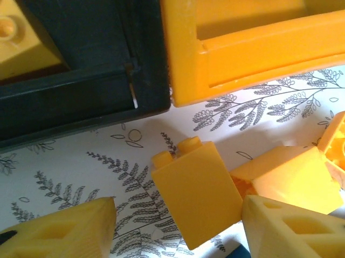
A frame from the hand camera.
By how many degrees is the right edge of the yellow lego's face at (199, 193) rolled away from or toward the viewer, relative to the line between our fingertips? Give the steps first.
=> Normal (right, down, forward): (0.09, -0.08, -0.99)
Line between the fingertips: (1.00, -0.02, -0.02)
Result: away from the viewer by 6°
